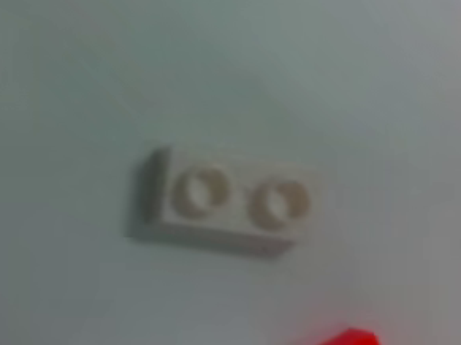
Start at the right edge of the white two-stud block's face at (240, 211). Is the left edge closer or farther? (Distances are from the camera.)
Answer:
Closer.
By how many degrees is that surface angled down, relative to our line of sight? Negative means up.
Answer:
-3
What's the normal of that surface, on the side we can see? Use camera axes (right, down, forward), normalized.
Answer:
x=0.26, y=-0.08, z=-0.96
